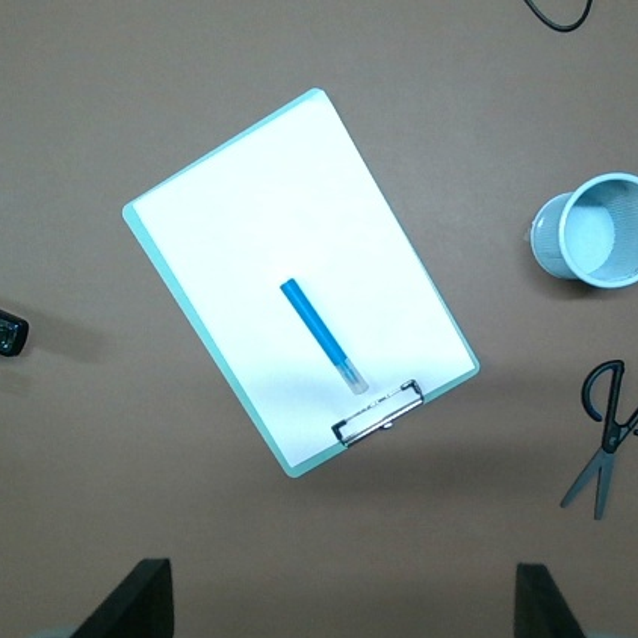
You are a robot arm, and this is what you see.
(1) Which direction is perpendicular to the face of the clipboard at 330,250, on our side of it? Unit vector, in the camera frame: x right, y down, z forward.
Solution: x=-0.12, y=0.06, z=-0.99
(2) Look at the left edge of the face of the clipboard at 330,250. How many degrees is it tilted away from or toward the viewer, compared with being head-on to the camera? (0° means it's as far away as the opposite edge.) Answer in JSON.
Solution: {"direction": "away", "degrees": 6}
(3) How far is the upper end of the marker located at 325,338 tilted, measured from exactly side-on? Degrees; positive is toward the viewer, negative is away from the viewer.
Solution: 6
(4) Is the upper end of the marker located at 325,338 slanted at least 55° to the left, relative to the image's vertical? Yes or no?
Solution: no
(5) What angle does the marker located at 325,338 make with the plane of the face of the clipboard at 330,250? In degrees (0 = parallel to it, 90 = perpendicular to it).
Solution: 5°
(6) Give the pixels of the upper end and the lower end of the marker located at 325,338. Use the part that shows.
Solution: 285,282 and 363,392
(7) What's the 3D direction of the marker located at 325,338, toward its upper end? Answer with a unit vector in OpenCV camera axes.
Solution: x=-0.57, y=-0.82, z=-0.07
